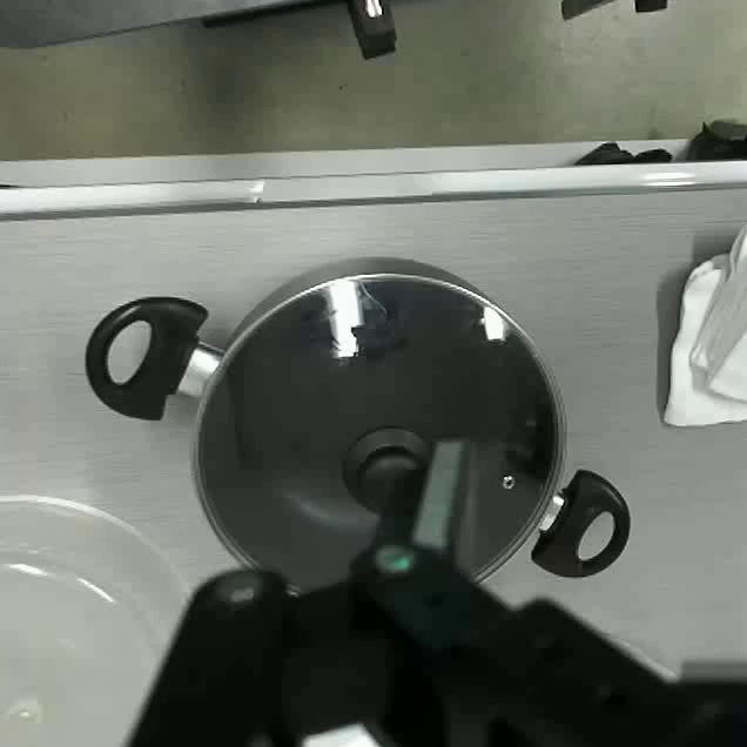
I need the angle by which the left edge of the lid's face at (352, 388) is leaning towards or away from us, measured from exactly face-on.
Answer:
0 degrees
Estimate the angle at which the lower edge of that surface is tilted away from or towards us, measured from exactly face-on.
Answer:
18 degrees away
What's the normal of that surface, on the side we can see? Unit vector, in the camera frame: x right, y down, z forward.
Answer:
x=0.02, y=0.30, z=-0.95
